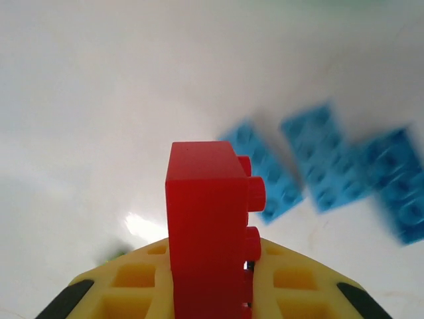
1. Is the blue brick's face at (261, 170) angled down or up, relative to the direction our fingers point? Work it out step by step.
Normal (right, down, forward): [-0.19, 0.05, -0.98]
Fingers: [0.00, -0.45, 0.89]
Result: Up.
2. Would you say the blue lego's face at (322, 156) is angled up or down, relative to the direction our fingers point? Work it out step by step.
Normal (right, down, forward): [-0.22, 0.05, -0.97]
Fingers: [0.00, -0.45, 0.89]
Result: Up.
